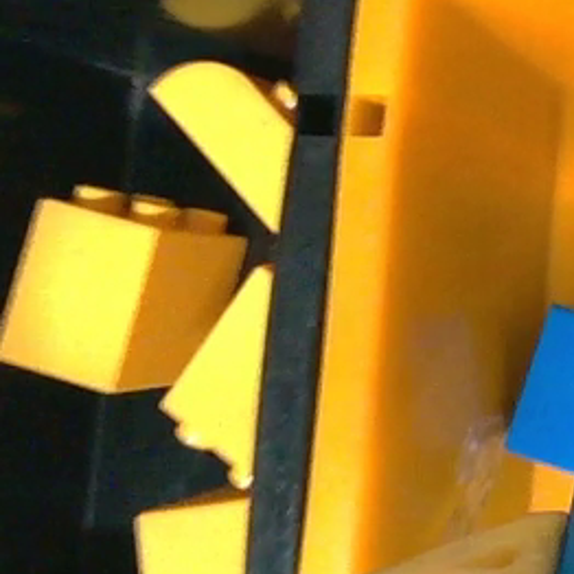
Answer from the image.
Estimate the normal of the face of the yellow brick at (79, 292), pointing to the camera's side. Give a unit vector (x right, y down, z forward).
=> (-0.53, -0.03, -0.85)
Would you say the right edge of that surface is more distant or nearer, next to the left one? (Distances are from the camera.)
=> nearer
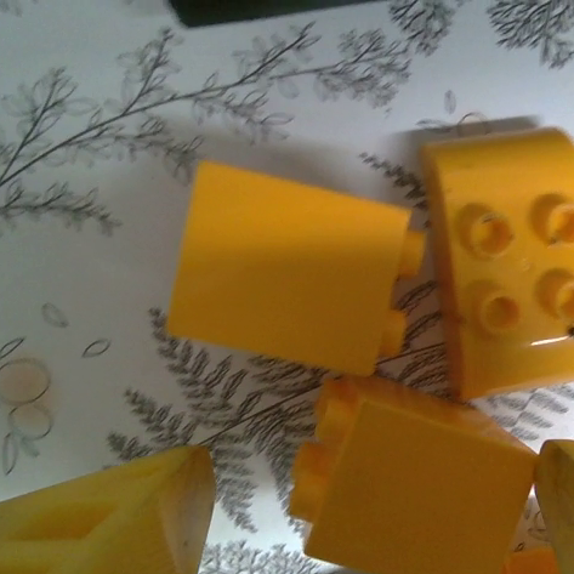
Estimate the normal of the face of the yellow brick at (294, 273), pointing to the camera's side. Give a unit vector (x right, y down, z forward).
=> (-0.10, 0.12, -0.99)
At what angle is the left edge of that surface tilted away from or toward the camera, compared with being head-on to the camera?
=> 5° away from the camera
